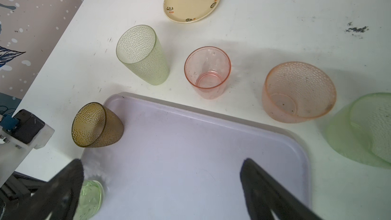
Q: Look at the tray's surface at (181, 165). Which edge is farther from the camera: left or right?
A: the left edge
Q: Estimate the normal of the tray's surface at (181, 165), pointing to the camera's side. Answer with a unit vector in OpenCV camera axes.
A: x=-0.14, y=-0.26, z=-0.96
